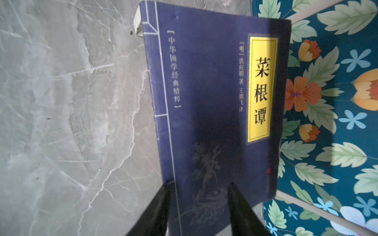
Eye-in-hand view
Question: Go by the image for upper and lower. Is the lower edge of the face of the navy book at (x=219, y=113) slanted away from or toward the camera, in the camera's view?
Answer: Away

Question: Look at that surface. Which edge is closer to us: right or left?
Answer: Left

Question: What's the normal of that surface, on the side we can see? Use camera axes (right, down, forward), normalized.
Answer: x=0.37, y=0.18, z=-0.91

